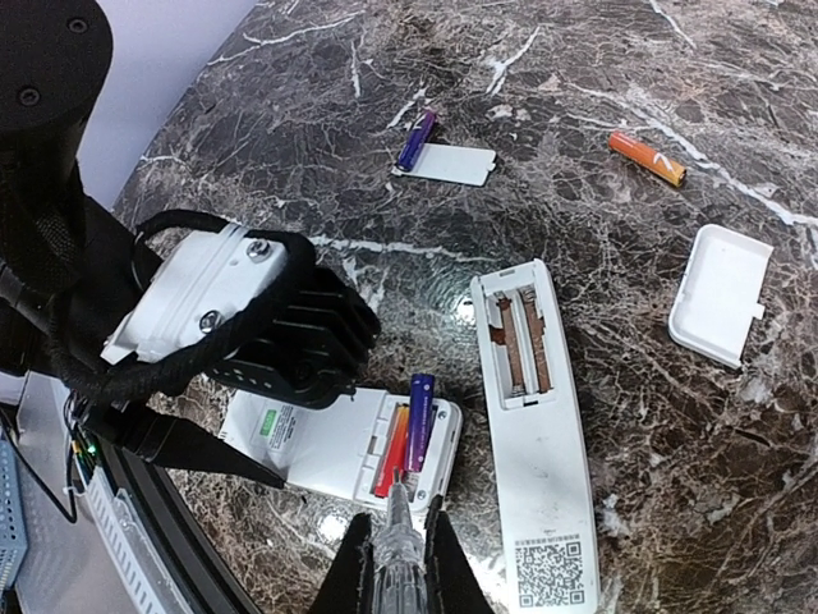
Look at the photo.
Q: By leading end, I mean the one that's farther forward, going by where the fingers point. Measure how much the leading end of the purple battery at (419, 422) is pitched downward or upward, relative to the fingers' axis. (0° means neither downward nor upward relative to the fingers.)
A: upward by 47 degrees
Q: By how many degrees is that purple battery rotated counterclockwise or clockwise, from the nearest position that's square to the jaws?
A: clockwise by 8 degrees
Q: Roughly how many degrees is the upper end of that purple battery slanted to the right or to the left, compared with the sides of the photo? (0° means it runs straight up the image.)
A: to the right by 5 degrees
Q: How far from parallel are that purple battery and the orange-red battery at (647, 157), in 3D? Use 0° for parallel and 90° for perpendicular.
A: 46 degrees
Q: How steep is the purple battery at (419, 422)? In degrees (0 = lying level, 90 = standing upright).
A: 0 degrees
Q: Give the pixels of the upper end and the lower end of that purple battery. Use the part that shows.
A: (423, 374) and (414, 471)
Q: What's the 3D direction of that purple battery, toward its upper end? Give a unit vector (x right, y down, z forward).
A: x=0.09, y=-0.95, z=0.30
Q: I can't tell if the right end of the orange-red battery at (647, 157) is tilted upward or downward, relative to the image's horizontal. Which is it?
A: downward
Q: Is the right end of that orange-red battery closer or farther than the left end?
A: closer
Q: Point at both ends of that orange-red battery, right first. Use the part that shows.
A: (684, 179) and (610, 136)
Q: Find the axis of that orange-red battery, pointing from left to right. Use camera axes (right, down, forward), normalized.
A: x=0.58, y=0.61, z=-0.54
